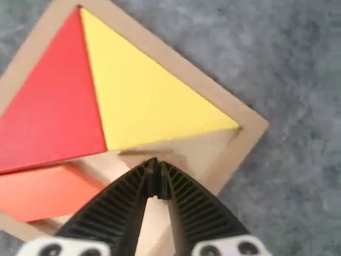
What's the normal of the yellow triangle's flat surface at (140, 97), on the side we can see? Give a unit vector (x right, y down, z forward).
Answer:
x=0.10, y=0.12, z=-0.99
